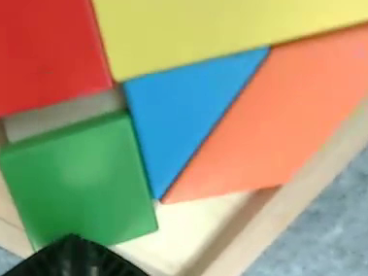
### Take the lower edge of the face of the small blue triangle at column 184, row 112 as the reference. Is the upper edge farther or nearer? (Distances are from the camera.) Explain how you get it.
Normal (right, down, forward): x=0.06, y=0.42, z=-0.91
Result: nearer

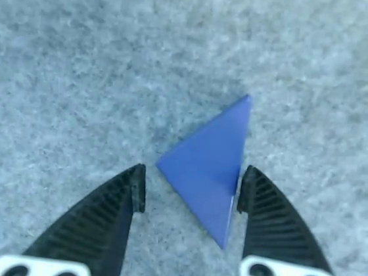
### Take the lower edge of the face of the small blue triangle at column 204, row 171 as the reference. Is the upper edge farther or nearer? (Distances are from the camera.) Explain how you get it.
Normal (right, down, forward): x=-0.06, y=0.24, z=-0.97
Result: nearer

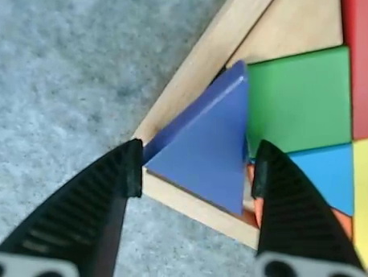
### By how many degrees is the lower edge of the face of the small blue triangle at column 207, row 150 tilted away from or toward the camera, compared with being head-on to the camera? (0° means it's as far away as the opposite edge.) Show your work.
Normal (right, down, forward): x=0.07, y=0.64, z=-0.76
Result: away from the camera by 42°

